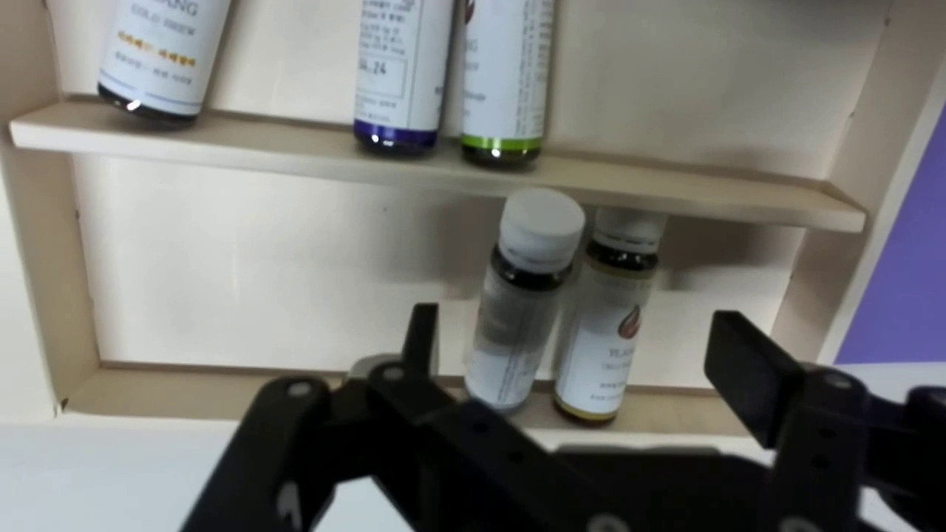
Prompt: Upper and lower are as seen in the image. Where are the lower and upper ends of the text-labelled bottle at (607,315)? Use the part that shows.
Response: (579,422) and (634,209)

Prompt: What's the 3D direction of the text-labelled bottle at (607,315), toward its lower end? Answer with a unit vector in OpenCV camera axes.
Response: (-0.13, 0.91, 0.38)

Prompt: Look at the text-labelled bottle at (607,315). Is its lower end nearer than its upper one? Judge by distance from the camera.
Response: no

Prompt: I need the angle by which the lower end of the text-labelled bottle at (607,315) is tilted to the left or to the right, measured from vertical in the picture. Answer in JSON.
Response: {"direction": "left", "degrees": 14}

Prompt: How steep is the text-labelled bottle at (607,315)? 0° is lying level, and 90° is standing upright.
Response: 0 deg

